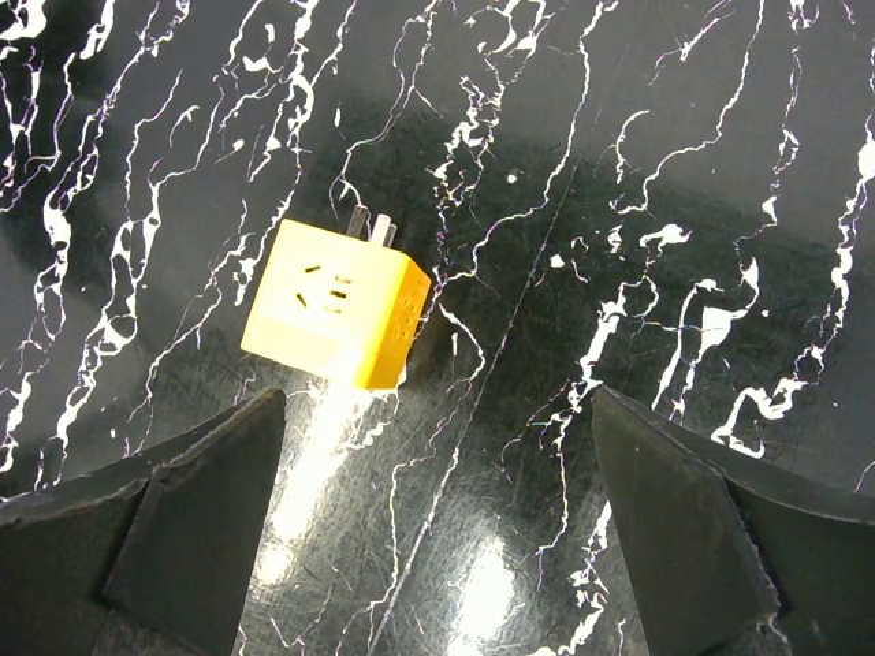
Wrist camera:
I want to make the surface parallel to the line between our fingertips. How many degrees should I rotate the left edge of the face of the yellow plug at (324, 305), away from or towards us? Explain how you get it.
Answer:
Normal (right, down, forward): x=-0.15, y=-0.11, z=-0.98
Line between the fingertips: x=1.00, y=-0.01, z=-0.01
Result: turn it 8 degrees towards us
